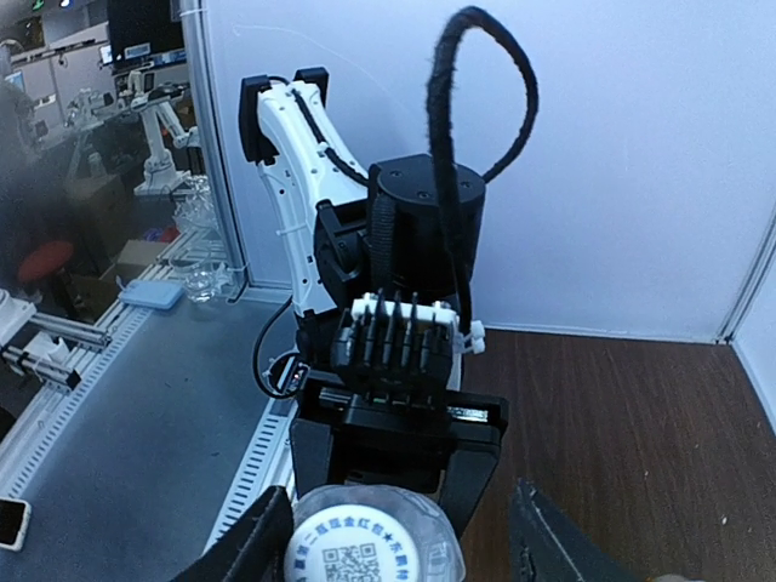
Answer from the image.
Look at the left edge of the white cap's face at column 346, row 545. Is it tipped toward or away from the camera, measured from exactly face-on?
Away
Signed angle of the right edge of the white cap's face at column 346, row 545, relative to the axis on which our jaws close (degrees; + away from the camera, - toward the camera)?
-4
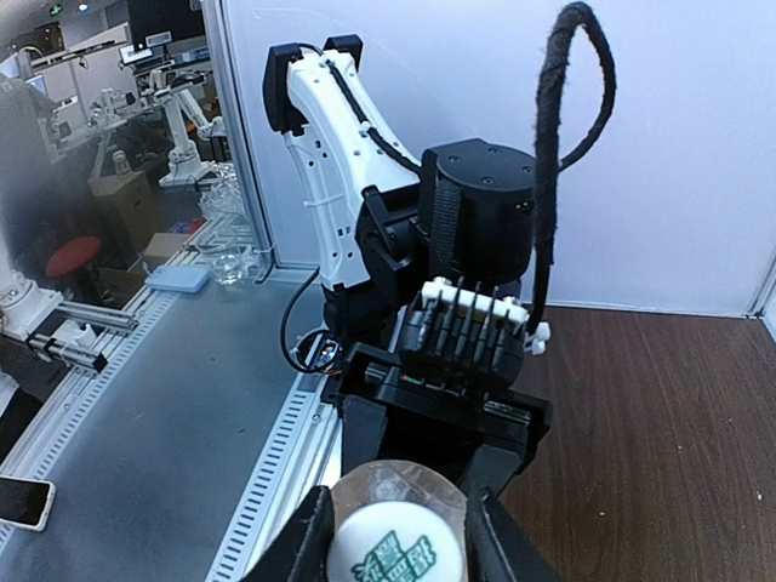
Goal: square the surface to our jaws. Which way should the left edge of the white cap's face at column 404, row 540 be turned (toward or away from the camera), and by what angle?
Turn it toward the camera by 3 deg
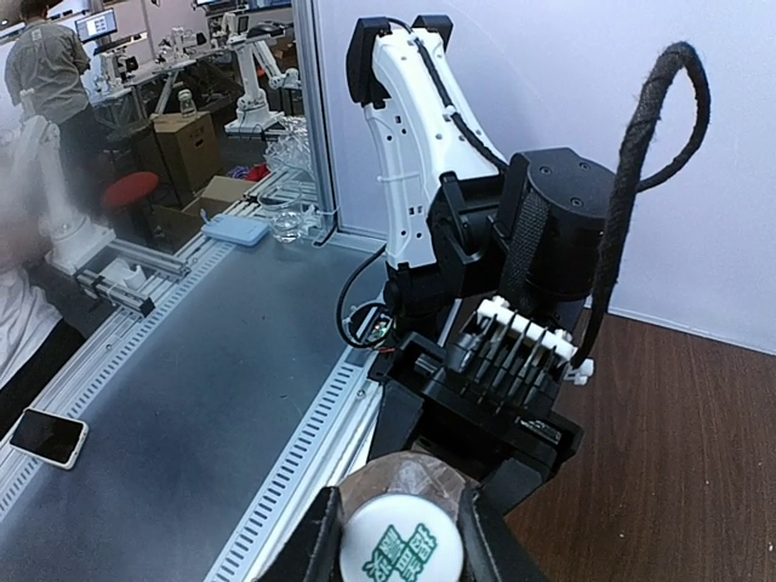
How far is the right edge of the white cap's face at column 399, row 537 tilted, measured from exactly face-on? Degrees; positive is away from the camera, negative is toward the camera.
-2
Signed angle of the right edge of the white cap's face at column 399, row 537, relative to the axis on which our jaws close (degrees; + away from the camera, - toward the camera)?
-2
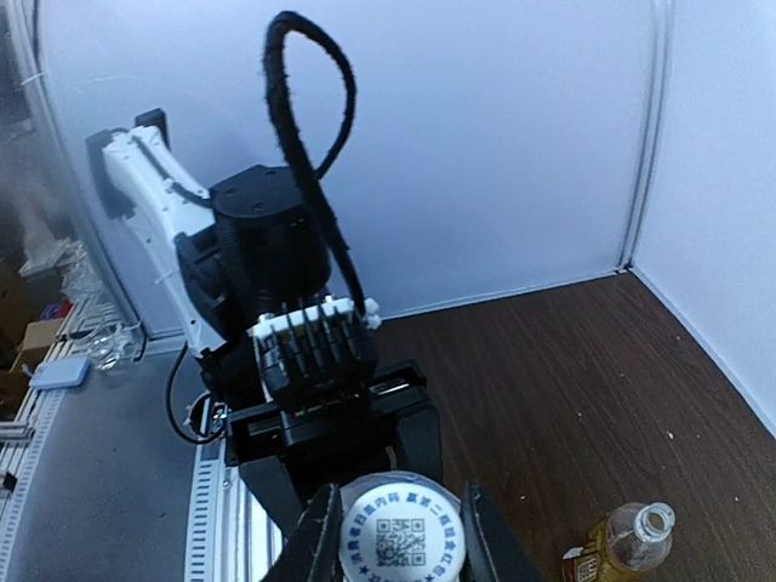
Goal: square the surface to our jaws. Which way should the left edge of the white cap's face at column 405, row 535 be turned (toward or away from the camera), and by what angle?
Turn it away from the camera by 1 deg
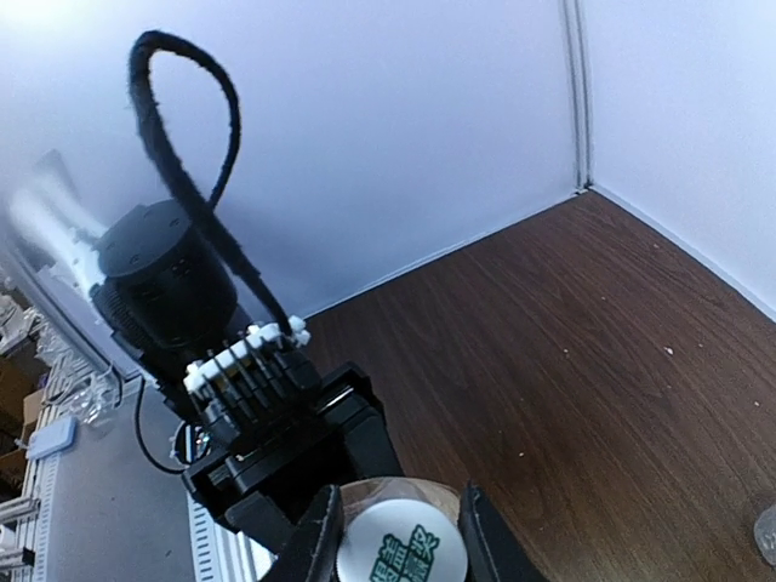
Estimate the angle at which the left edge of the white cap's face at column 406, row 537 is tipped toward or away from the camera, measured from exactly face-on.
Toward by 5 deg
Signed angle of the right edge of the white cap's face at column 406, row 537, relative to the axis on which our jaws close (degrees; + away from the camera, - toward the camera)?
4
